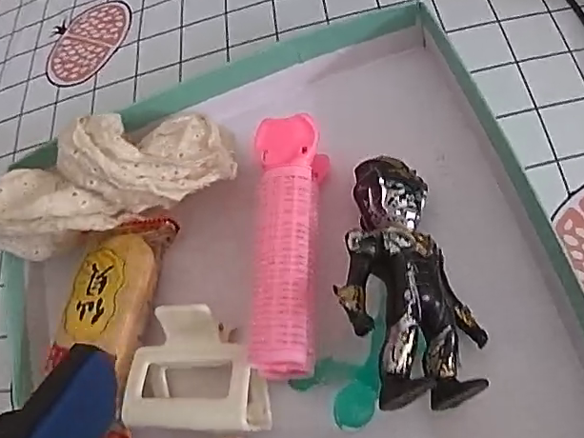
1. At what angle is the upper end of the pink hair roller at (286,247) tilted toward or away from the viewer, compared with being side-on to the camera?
31° away from the viewer
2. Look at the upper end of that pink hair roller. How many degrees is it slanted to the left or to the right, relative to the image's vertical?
1° to the right
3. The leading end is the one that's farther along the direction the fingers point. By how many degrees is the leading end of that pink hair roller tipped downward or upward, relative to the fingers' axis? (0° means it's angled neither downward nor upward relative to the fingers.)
39° upward
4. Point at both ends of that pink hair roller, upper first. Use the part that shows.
(290,113) and (284,380)
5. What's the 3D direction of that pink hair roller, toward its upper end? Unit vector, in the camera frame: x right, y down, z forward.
[0.02, -0.85, 0.53]
